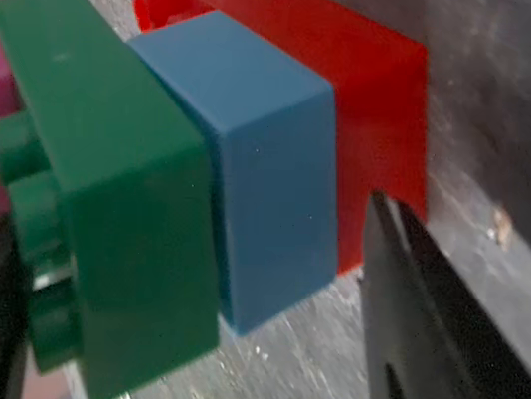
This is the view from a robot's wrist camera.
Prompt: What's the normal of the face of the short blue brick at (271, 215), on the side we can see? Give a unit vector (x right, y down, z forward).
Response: (0.57, 0.46, -0.68)

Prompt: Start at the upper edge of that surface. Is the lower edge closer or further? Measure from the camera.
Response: further

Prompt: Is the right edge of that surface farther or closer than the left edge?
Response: farther

